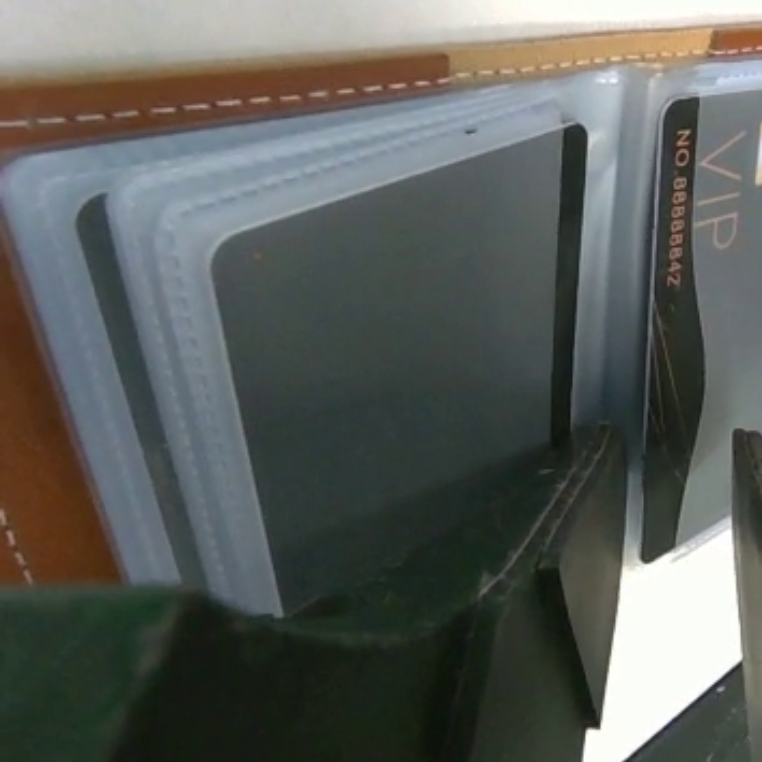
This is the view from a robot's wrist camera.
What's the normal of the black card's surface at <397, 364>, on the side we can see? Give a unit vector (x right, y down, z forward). x=0.41, y=0.46, z=-0.79
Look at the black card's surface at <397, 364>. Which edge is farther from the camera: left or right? right
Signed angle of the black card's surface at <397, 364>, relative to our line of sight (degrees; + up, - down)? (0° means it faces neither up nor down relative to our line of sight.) -29
